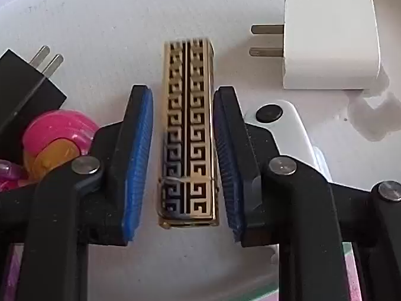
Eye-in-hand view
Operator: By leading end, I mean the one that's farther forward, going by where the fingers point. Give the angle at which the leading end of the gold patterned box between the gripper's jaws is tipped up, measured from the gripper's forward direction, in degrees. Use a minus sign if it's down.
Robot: 29
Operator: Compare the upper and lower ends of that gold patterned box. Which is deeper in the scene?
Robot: The upper end
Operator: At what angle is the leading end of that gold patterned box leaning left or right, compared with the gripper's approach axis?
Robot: 1° left
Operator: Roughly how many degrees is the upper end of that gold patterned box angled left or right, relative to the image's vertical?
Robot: 2° left
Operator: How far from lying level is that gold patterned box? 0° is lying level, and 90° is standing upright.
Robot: 6°
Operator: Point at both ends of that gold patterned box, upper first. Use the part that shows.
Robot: (184, 38) and (191, 227)
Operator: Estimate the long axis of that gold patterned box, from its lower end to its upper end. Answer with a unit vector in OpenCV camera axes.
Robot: [-0.05, -0.92, 0.38]
